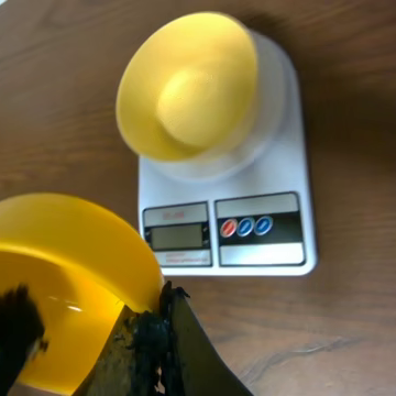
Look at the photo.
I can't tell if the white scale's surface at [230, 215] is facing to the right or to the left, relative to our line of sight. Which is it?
to the left
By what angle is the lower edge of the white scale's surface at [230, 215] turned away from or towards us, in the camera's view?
towards us by 3°
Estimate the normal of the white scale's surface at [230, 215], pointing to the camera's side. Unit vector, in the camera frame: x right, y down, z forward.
(-0.43, -0.09, -0.90)
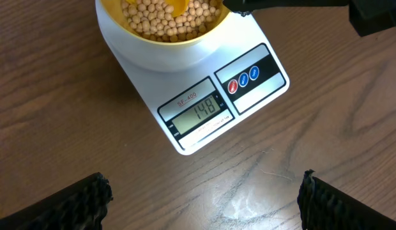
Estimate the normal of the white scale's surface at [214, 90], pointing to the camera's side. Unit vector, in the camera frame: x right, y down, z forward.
(0.10, 0.05, -0.99)
